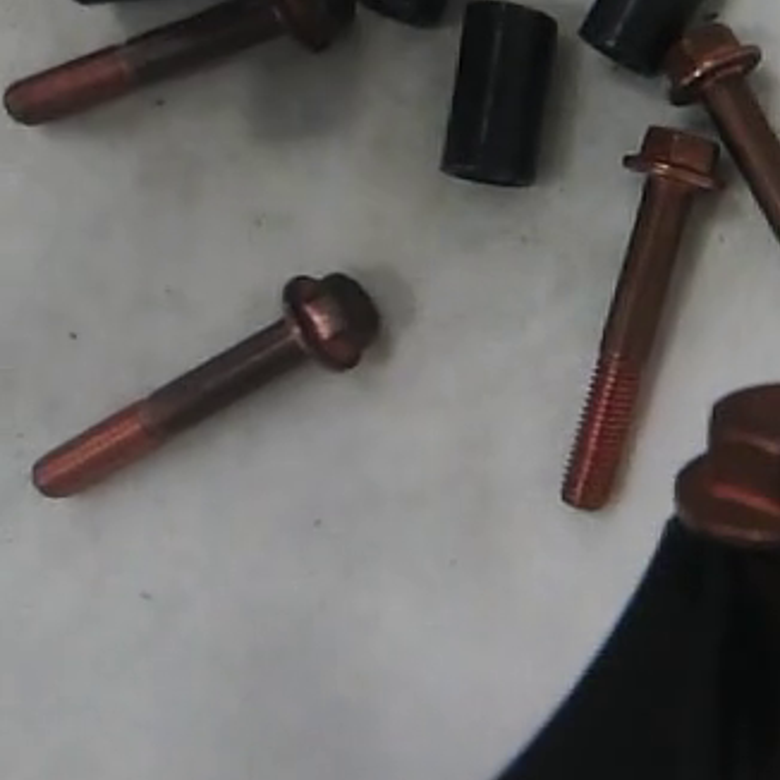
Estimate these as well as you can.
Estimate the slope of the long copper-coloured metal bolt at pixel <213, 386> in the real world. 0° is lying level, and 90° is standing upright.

6°.

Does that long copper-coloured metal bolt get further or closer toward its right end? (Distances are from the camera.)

Closer.

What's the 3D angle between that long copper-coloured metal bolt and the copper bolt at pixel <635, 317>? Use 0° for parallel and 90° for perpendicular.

46°.

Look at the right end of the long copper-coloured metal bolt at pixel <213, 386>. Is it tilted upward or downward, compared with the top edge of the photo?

Up.

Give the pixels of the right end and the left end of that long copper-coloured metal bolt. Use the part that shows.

<367, 293> and <39, 491>

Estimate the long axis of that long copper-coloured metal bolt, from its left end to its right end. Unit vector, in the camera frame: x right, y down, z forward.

[0.76, -0.46, -0.45]

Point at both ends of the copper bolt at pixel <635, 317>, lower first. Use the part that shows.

<582, 509> and <685, 132>

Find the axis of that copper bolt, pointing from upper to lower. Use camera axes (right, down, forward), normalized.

[-0.24, 0.96, 0.16]

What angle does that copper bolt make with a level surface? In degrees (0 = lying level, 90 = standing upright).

1°.

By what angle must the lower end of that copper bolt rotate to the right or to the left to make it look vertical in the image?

Turn it 15° right.

